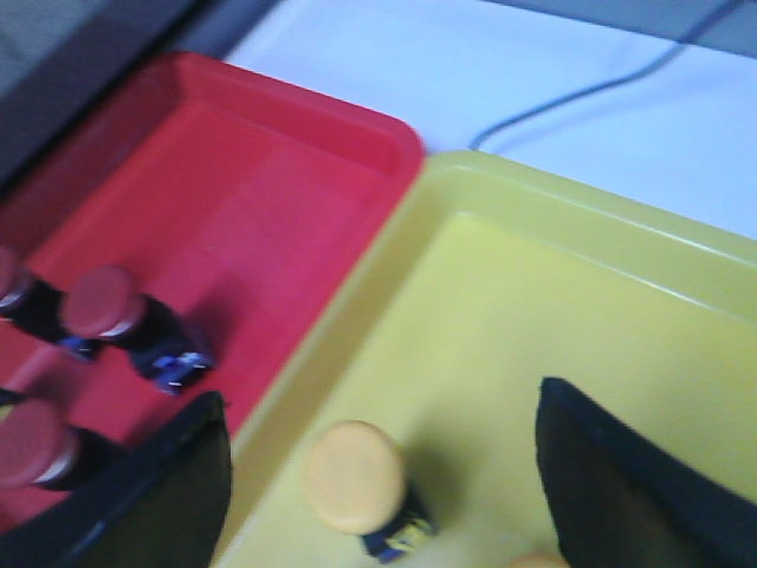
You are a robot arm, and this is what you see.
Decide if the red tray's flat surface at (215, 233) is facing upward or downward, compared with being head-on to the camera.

upward

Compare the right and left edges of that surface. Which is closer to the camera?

the right edge

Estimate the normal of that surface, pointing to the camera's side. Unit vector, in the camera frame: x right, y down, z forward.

x=-0.24, y=-0.50, z=-0.83

